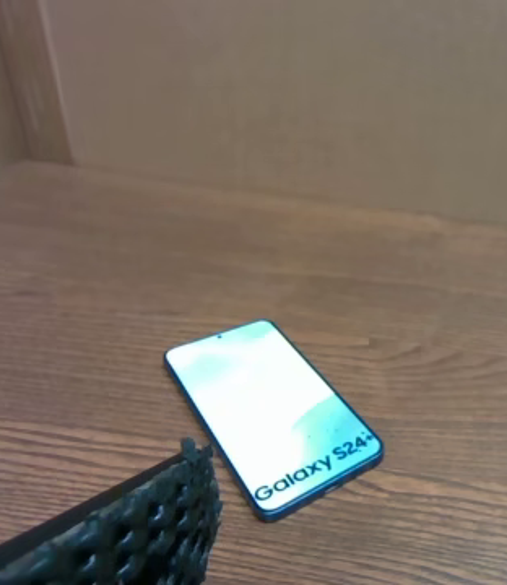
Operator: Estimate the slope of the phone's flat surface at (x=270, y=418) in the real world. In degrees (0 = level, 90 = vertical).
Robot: 1 degree
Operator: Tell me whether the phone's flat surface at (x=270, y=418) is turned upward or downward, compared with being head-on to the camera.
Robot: upward
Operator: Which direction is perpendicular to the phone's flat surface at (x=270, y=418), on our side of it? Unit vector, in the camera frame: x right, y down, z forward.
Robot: x=-0.09, y=-0.85, z=-0.52
